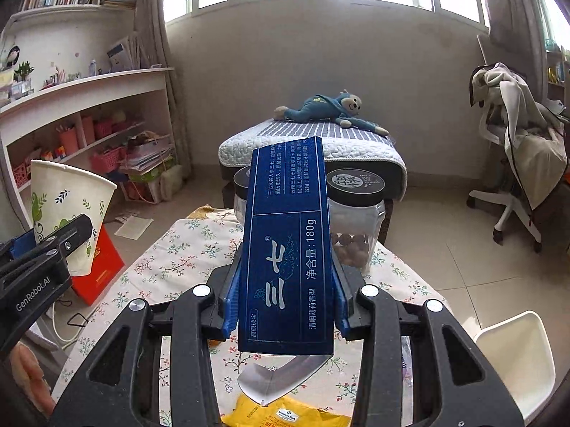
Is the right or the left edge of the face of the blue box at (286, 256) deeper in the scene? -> left
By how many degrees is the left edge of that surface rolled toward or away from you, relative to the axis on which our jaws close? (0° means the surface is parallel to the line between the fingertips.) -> away by 11 degrees
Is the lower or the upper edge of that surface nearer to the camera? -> lower
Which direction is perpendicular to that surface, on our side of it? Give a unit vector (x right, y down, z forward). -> [-0.19, -0.38, -0.90]
